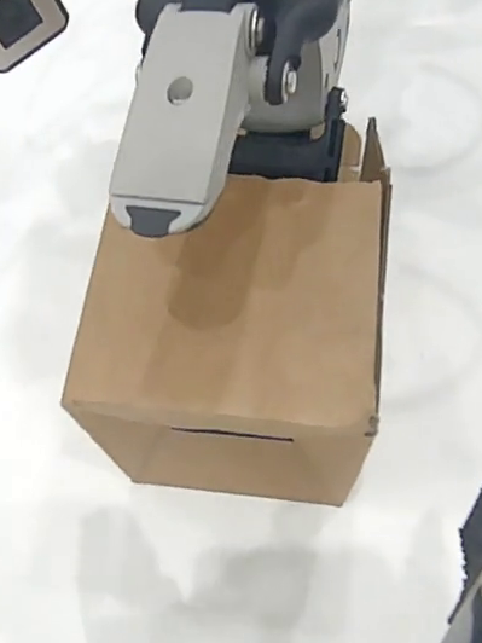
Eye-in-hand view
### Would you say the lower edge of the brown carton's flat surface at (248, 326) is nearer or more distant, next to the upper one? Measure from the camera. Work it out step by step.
Normal (right, down, forward): [-0.09, -0.49, -0.87]
Result: Nearer.

